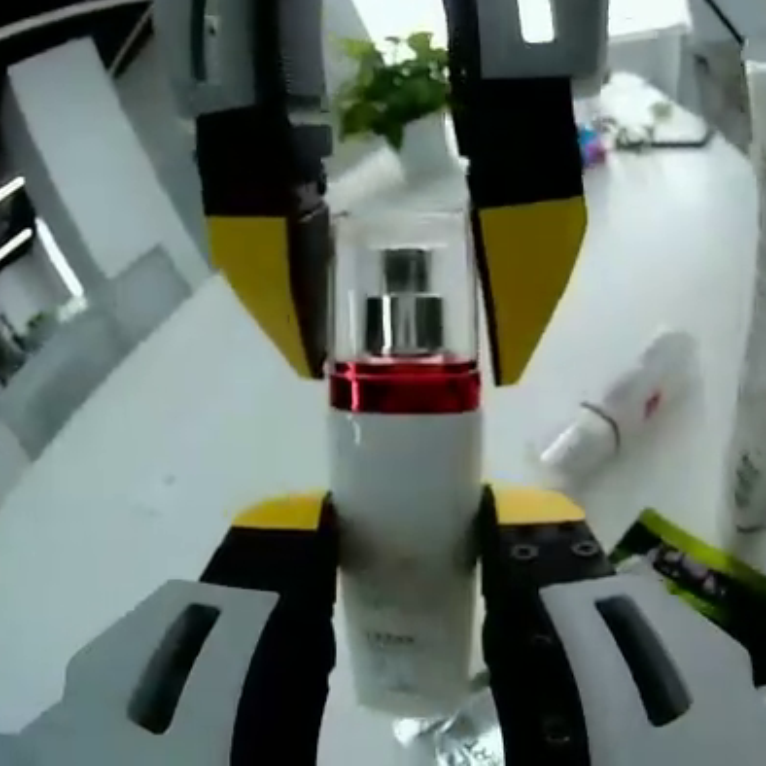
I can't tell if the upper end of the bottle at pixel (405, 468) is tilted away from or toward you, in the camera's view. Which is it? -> toward
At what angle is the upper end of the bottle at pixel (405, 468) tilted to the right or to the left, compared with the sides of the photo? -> 0 degrees
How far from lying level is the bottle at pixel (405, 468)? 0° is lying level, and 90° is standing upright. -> 50 degrees
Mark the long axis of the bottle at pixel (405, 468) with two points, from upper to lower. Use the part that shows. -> (402, 212) and (406, 716)
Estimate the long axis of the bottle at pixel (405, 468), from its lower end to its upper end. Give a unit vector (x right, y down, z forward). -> x=-0.01, y=-0.99, z=-0.11
